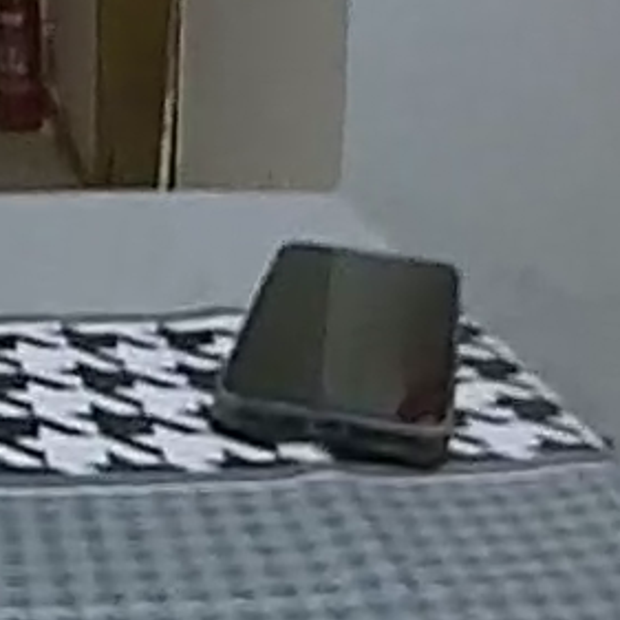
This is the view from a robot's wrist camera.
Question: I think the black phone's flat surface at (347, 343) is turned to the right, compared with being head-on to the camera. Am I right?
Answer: yes

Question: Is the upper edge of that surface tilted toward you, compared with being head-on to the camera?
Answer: no

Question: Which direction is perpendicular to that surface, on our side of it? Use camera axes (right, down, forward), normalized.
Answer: (0.09, -0.93, -0.36)

